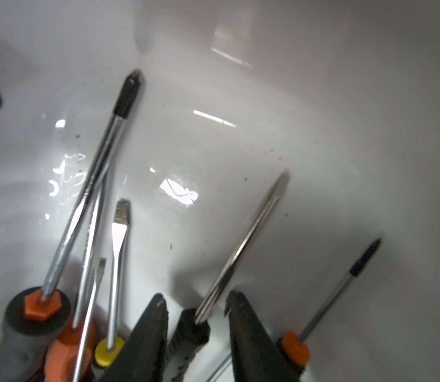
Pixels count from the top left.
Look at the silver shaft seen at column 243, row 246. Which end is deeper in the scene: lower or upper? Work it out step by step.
Ends: upper column 287, row 172; lower column 195, row 324
Axis, lower to upper (right, down, forward): (0.46, -0.84, -0.28)
Result: Lower.

